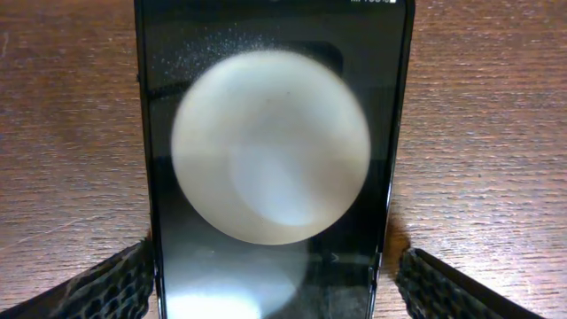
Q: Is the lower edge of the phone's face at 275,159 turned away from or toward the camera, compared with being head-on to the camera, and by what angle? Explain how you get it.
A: Normal (right, down, forward): (0.02, 0.23, -0.97)
Result: Away from the camera by 13°.
